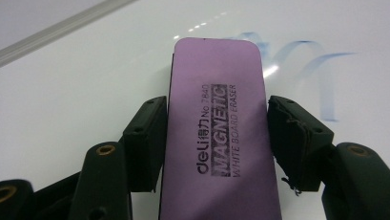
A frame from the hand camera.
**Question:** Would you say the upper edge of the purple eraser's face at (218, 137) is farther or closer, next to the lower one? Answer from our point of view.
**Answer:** Farther

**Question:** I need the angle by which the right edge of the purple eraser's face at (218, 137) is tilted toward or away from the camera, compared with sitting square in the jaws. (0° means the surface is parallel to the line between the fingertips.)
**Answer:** Away by 2°

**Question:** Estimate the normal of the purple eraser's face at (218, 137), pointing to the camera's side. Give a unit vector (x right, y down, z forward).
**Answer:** (0.02, -0.40, -0.92)

